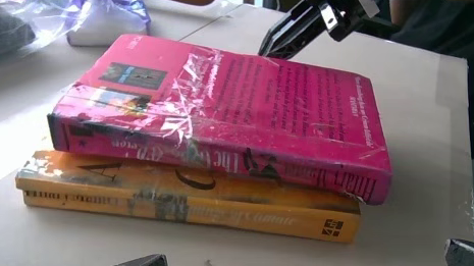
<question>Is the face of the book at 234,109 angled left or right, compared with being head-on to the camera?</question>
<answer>Right</answer>
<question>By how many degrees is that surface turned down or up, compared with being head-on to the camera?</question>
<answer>Up by 62 degrees</answer>
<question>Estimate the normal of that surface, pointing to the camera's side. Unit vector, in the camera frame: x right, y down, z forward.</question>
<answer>x=0.10, y=-0.85, z=-0.51</answer>
